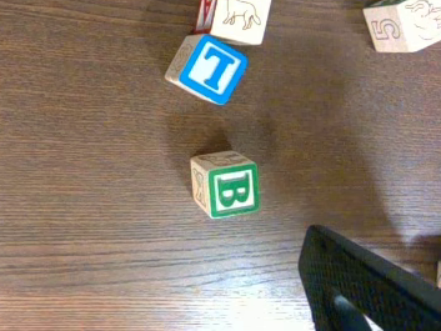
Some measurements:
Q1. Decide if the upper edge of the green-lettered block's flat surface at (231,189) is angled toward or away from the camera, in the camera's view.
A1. Toward

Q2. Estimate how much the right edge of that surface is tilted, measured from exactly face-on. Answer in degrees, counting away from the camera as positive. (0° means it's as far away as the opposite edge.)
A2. 23

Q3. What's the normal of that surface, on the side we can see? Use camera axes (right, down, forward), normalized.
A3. x=0.35, y=0.25, z=-0.90

